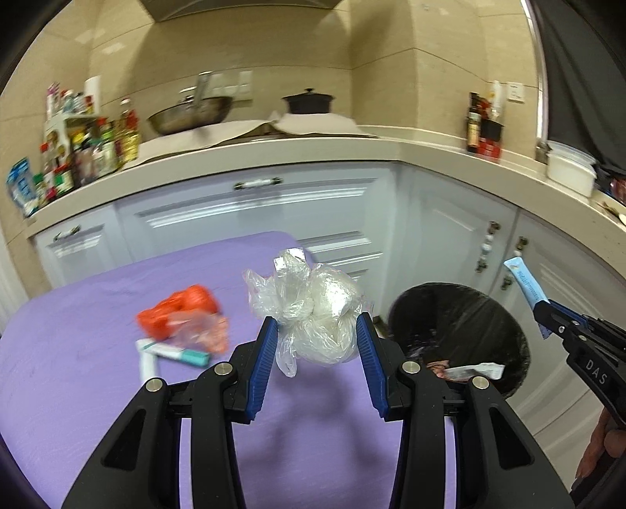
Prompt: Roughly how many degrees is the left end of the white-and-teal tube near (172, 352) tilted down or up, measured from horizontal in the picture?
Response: 16 degrees up.

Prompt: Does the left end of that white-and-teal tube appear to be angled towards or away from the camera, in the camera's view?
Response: Away.

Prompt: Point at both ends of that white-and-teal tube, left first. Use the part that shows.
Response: (136, 341) and (209, 362)

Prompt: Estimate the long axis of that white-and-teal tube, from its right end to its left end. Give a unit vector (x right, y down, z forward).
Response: [-0.98, 0.01, 0.19]

